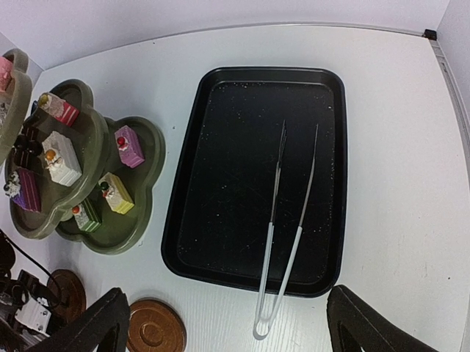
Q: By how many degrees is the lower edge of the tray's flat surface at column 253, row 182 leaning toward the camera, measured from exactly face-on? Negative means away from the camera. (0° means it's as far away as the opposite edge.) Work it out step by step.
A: Normal (right, down, forward): (-0.20, -0.31, -0.93)
Result: 17
